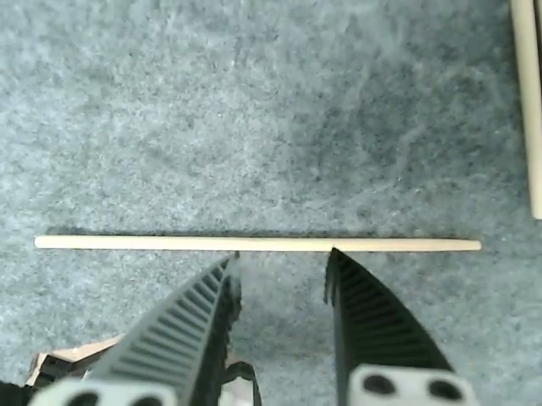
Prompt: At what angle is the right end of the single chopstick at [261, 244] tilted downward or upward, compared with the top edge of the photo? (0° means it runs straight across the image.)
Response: 1° down.

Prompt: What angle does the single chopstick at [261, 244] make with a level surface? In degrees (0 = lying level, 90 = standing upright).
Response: 1°.

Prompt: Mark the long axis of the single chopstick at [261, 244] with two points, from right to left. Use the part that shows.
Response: [481, 246] and [34, 242]

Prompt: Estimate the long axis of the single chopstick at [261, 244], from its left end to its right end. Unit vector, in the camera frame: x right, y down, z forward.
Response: x=1.00, y=0.01, z=0.01

